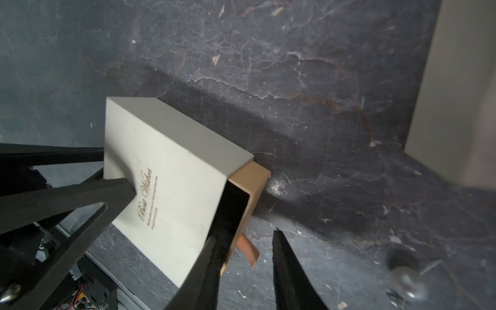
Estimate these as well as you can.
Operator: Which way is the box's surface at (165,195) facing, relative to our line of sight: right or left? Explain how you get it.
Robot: Normal (right, down, forward): (-0.39, 0.24, -0.89)
Result: Left.
